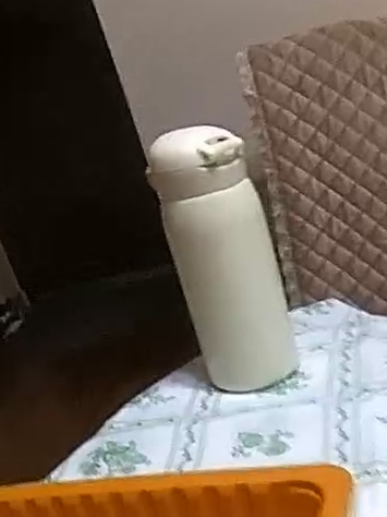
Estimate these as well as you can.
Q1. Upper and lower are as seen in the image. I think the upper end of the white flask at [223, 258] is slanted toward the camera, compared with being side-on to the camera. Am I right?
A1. Yes

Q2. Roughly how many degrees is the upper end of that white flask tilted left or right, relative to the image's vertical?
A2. Left by 15 degrees

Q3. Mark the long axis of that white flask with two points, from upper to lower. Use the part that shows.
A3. [187, 126] and [257, 391]

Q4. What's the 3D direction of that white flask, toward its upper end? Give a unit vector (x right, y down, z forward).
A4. [-0.25, -0.92, -0.30]

